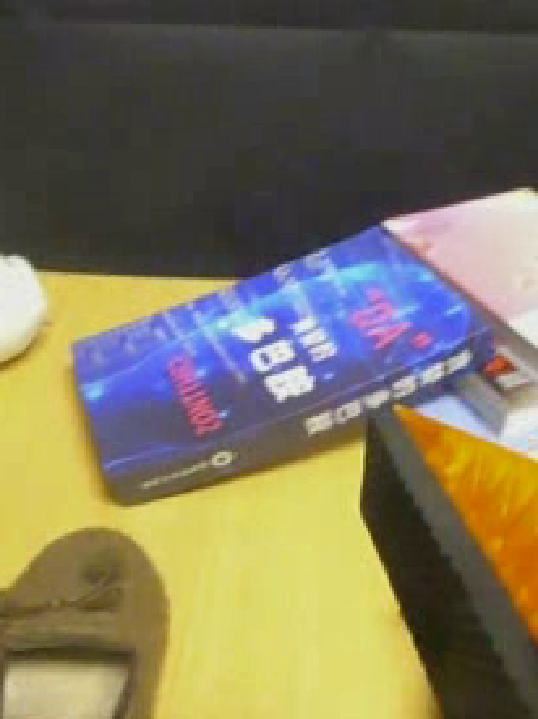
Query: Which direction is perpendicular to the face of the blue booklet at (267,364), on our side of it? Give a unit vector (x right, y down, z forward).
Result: [-0.21, -0.70, -0.68]
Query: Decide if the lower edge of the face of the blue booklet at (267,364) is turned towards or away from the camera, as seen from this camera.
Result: towards
